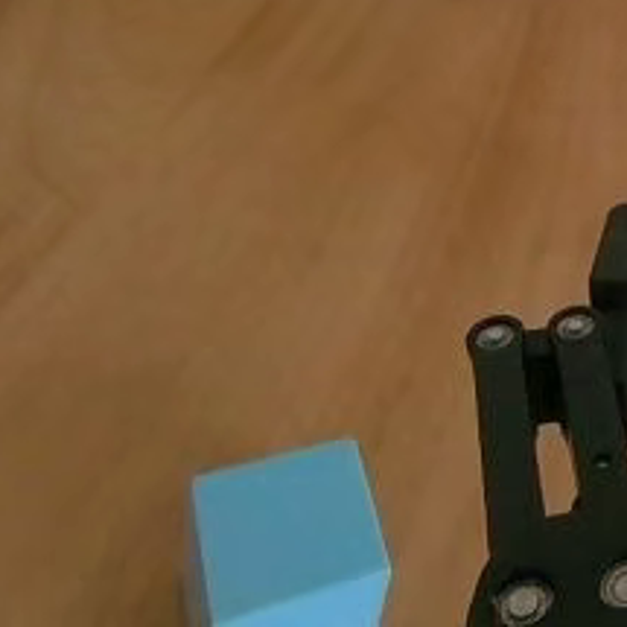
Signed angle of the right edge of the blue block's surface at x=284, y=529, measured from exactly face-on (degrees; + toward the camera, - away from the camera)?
-3
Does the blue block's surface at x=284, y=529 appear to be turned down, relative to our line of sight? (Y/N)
N
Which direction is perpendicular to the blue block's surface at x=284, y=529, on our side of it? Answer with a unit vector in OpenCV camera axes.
x=0.06, y=-0.65, z=-0.76
